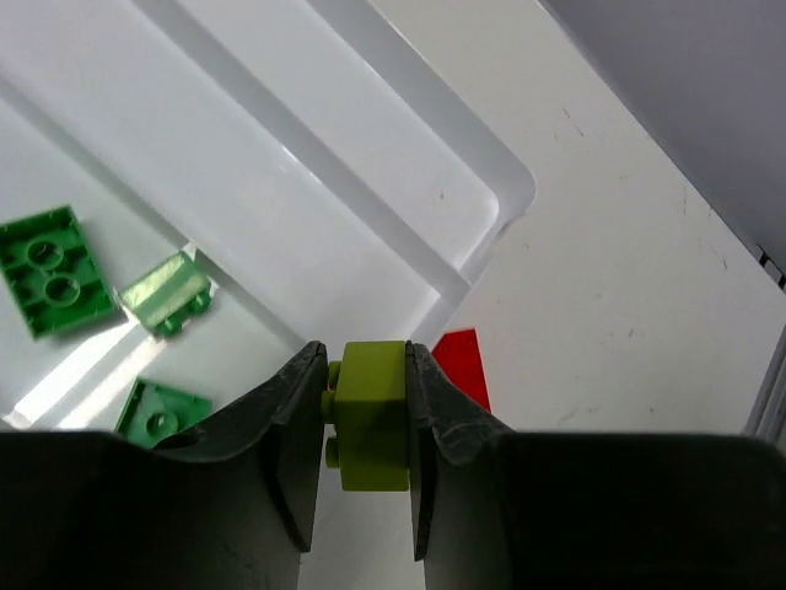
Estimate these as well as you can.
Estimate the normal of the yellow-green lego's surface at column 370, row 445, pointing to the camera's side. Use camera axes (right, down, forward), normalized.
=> (0.02, 0.40, -0.92)
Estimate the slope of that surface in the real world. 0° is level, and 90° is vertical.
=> 40°
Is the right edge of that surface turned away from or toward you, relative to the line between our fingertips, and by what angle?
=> 1° away from me
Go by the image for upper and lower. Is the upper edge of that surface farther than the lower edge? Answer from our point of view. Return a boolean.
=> false
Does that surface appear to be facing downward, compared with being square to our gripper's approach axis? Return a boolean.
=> false
